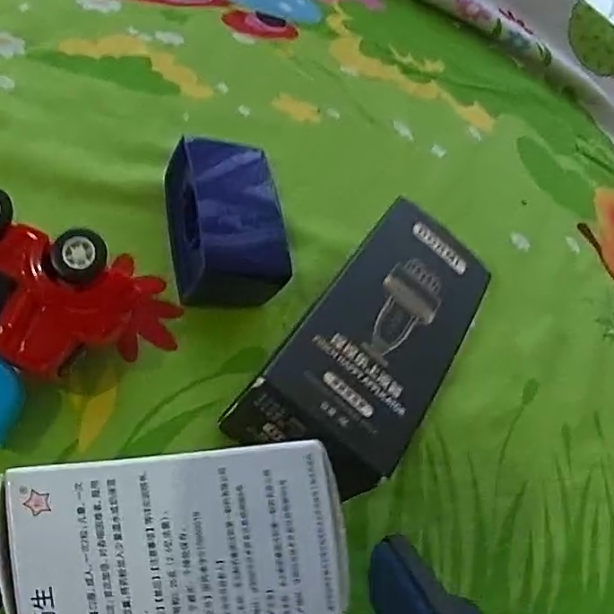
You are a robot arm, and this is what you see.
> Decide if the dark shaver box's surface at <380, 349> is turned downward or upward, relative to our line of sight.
up
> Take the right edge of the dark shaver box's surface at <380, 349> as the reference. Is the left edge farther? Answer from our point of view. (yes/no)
no
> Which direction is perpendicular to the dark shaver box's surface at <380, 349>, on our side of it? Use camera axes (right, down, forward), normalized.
[0.39, -0.45, -0.80]
